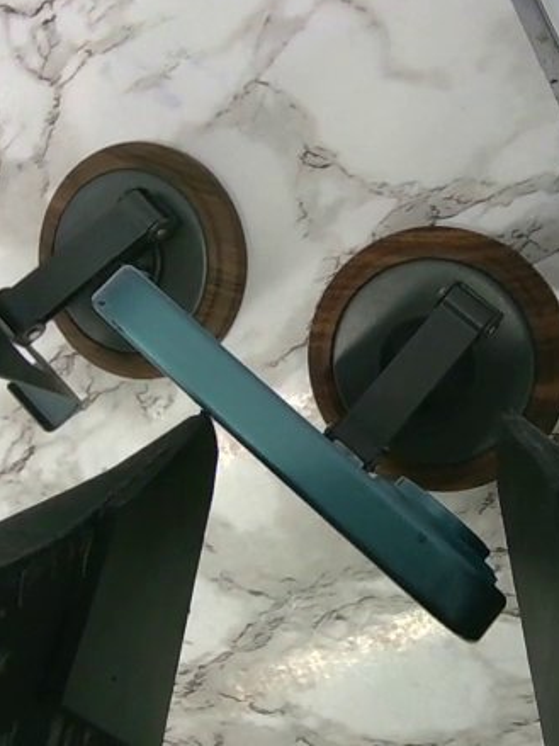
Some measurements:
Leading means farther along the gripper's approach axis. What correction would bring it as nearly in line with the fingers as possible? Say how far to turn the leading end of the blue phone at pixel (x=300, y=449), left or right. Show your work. Ends: left (x=103, y=284); right (x=498, y=614)
Axis, right to left (right, down, forward): (-0.75, -0.63, 0.21)
Fingers: (0.09, -0.79, 0.60)
Result: turn it right by 54°
